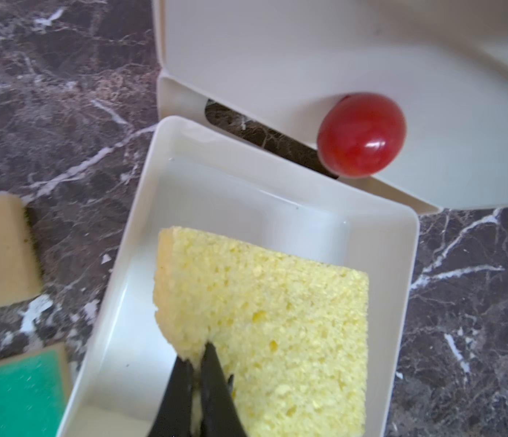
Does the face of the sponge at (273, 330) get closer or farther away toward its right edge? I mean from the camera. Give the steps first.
Normal (right, down, forward): (0.56, -0.15, -0.81)
Result: Farther away.
